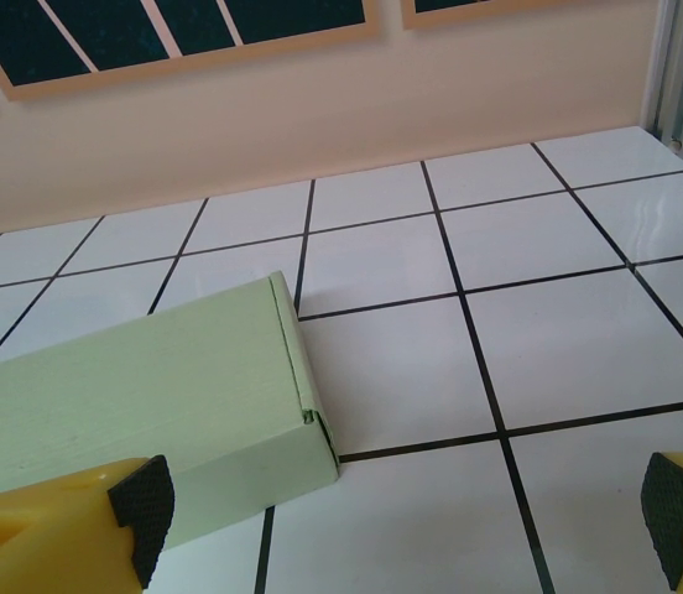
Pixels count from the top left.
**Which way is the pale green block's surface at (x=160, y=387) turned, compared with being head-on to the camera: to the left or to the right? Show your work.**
Normal (right, down, forward): (-0.21, -0.78, -0.59)
Result: to the left

